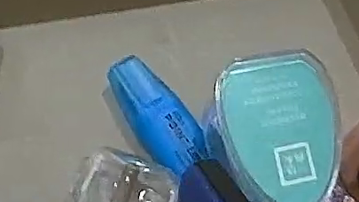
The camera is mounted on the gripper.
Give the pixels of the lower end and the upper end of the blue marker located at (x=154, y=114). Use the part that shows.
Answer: (x=192, y=169) and (x=116, y=60)
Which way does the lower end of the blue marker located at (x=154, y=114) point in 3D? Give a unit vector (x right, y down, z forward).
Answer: (0.58, 0.78, -0.25)
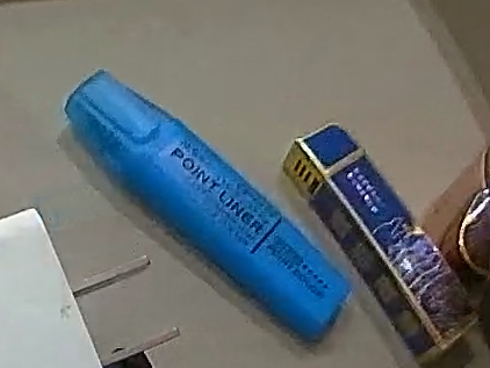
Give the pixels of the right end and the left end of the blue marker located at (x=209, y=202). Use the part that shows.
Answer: (x=335, y=323) and (x=77, y=86)
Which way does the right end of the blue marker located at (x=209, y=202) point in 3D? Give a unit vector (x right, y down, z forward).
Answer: (0.75, 0.66, -0.07)
